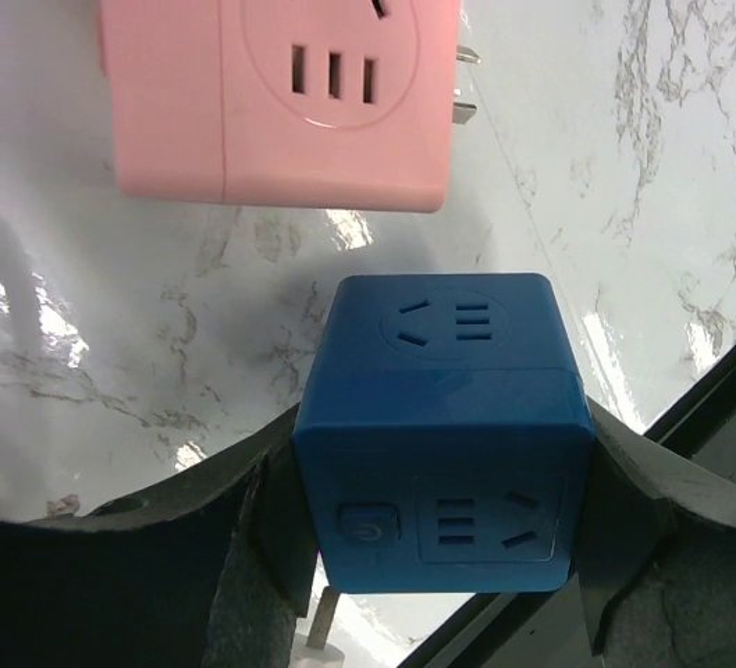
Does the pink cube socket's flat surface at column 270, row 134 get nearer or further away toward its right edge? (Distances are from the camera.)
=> further away
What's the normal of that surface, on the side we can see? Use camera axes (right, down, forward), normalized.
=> [0.33, 0.26, -0.91]
